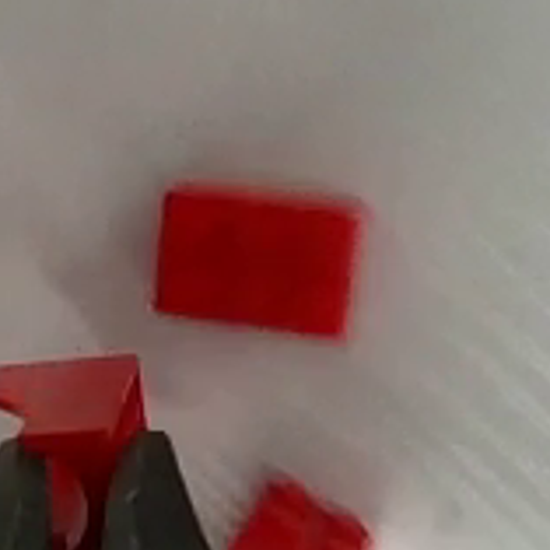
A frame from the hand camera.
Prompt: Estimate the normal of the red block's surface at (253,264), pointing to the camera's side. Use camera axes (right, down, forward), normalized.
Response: x=-0.21, y=0.15, z=-0.97

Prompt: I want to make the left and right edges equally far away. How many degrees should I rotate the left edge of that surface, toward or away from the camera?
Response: turn it toward the camera by 13 deg

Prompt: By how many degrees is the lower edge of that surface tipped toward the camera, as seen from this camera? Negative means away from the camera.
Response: -9

